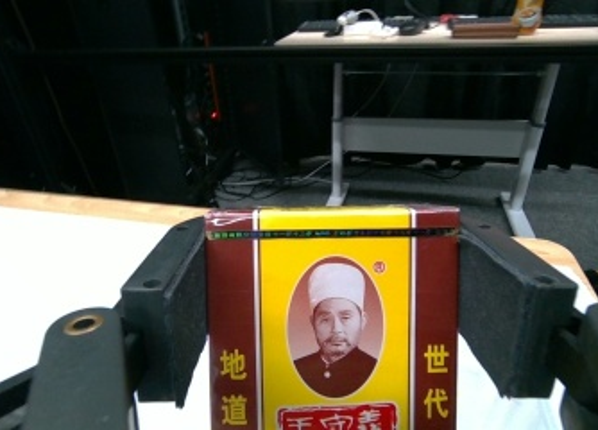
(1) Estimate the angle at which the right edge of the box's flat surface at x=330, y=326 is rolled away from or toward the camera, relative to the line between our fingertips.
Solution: 1° away from the camera
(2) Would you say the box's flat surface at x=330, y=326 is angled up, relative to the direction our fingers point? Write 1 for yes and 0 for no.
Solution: 1
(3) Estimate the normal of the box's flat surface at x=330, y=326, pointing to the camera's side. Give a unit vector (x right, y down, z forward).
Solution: (0.03, 0.06, -1.00)
